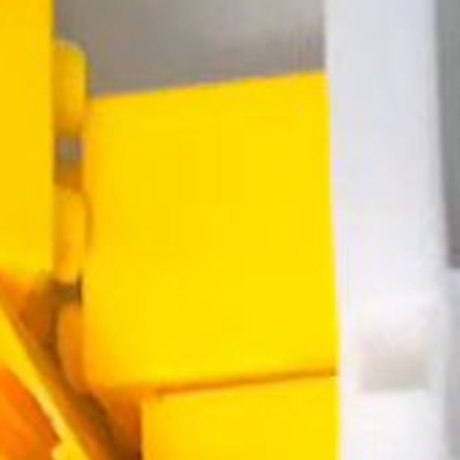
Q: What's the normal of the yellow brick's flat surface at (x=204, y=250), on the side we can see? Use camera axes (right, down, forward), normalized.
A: [-0.29, -0.48, -0.83]
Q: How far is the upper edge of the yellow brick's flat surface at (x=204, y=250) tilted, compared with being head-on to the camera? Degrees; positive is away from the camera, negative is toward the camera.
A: 30
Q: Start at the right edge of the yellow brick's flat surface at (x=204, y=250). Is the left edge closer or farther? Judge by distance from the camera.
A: Farther
